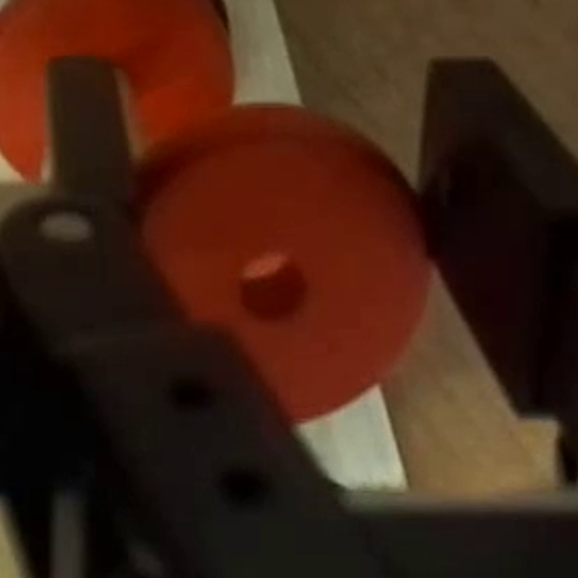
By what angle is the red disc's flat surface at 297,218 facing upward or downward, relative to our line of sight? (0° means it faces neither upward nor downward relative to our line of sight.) Down by 9°.
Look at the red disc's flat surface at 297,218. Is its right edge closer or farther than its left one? Farther.
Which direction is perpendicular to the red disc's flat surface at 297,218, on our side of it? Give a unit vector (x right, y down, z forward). x=0.23, y=0.20, z=-0.95
